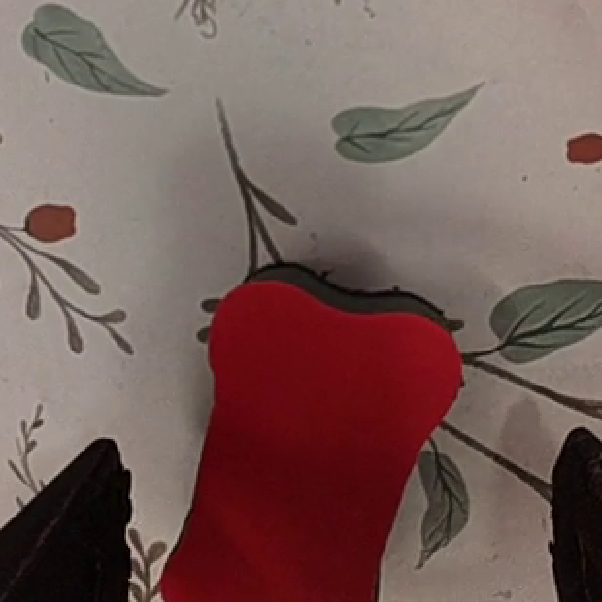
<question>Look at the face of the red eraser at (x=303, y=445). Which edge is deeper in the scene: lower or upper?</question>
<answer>lower</answer>
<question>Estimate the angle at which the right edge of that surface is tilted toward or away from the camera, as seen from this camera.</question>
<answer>toward by 8 degrees</answer>
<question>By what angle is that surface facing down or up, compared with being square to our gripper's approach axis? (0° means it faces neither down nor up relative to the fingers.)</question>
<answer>up by 28 degrees</answer>
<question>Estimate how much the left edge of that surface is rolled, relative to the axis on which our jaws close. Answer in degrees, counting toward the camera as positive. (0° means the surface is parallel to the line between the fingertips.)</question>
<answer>-5</answer>
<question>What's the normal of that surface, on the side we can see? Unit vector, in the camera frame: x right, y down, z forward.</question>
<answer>x=-0.13, y=0.21, z=-0.97</answer>
